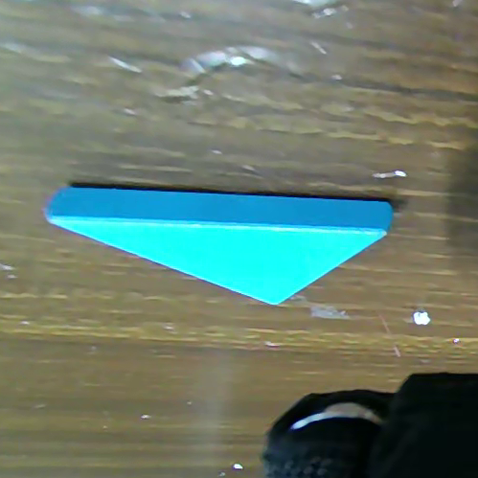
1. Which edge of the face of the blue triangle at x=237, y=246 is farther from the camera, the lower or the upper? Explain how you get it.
Normal (right, down, forward): x=-0.23, y=0.80, z=-0.56
Result: lower
